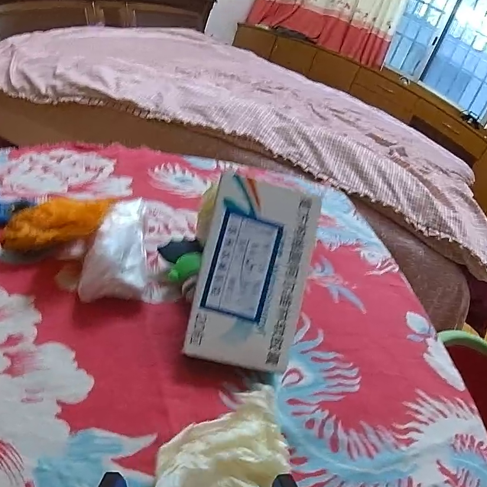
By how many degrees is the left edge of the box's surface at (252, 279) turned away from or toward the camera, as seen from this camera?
toward by 13 degrees
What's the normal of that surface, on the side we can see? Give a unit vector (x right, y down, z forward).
(0.19, -0.17, -0.97)
